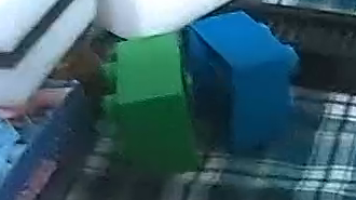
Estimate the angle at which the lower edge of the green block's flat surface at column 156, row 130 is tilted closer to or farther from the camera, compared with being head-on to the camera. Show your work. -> Normal (right, down, forward): [0.09, 0.56, -0.82]
Result: 37° farther from the camera
